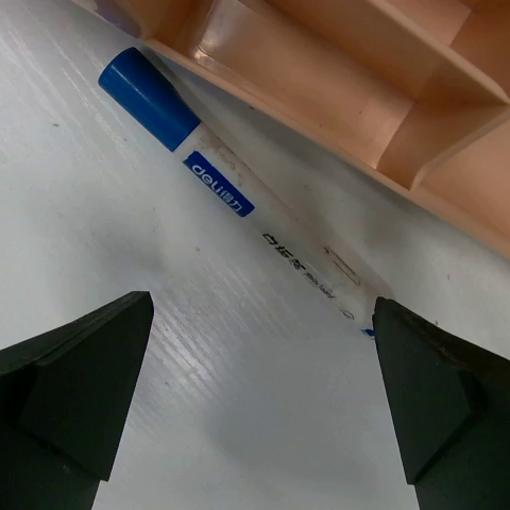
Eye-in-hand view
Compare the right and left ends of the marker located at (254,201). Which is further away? Right.
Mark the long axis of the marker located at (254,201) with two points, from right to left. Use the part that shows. (381,328) and (112,60)
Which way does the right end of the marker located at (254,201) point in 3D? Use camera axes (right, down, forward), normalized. [0.70, 0.65, 0.30]
